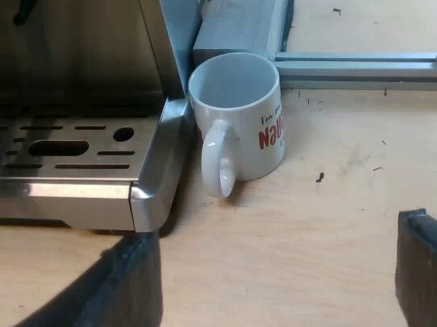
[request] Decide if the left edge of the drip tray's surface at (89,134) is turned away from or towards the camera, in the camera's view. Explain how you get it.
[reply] Normal (right, down, forward): [-0.16, -0.68, -0.72]
Result: away
